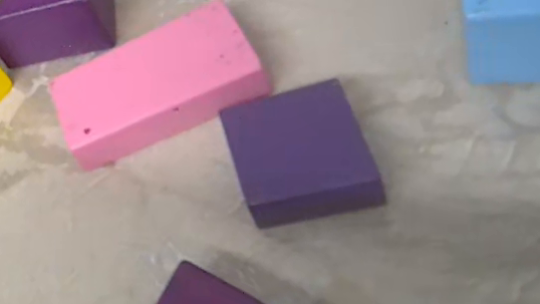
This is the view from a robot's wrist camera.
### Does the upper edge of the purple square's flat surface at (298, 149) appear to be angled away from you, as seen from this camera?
yes

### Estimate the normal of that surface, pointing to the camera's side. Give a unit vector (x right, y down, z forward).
(-0.16, -0.45, -0.88)

